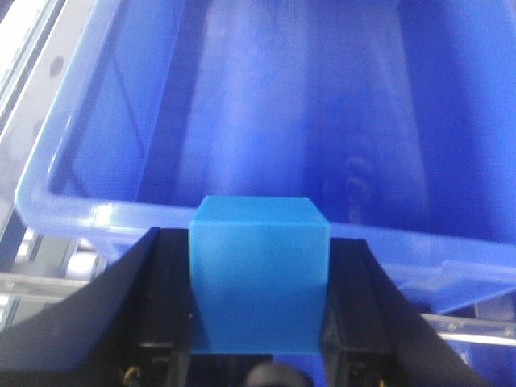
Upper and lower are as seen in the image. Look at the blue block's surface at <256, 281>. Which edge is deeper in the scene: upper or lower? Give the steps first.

Normal (right, down, forward): x=0.02, y=0.30, z=-0.95
Result: lower

